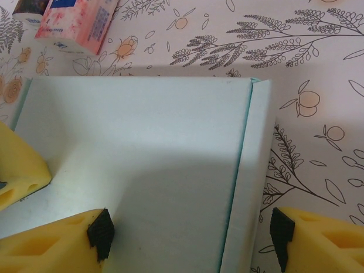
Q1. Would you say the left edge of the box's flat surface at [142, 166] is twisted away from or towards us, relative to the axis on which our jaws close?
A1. Away from us.

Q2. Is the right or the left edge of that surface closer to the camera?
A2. The right edge.

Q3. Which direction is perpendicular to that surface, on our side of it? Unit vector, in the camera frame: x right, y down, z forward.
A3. [-0.42, -0.21, -0.88]

